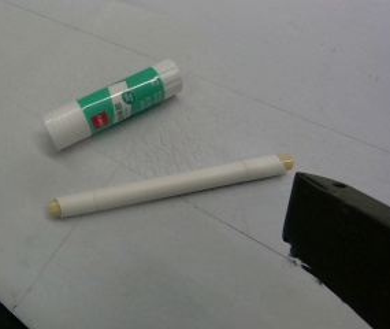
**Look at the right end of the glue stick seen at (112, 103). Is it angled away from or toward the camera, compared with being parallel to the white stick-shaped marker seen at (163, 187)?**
away

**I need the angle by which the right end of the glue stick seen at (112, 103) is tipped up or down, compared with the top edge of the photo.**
25° up

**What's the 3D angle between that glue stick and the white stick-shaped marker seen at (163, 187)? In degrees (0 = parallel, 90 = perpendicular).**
17°

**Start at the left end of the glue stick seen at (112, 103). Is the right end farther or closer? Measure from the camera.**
farther

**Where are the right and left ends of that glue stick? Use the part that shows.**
(179, 72) and (48, 134)

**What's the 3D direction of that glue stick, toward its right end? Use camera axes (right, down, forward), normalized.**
[0.83, -0.44, 0.35]

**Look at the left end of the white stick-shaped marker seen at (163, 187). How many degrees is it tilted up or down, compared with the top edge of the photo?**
11° down

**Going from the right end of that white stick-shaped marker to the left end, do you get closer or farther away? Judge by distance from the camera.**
closer

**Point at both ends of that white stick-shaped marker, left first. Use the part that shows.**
(49, 209) and (293, 161)

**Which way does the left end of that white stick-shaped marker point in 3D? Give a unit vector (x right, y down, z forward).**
[-0.95, 0.20, -0.23]

